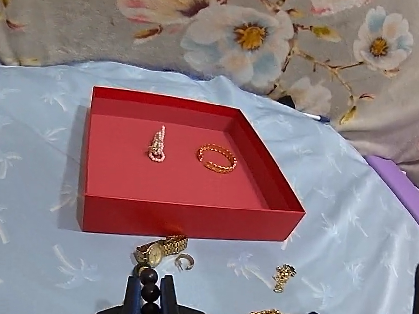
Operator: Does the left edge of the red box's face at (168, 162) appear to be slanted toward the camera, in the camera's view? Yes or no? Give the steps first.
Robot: Normal (right, down, forward): [0.34, -0.78, -0.53]
Result: Yes
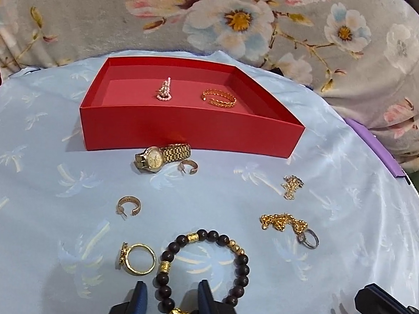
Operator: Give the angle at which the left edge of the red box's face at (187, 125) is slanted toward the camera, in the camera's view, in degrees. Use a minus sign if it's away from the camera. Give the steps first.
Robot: Normal (right, down, forward): [0.24, 0.62, -0.75]
Result: 12
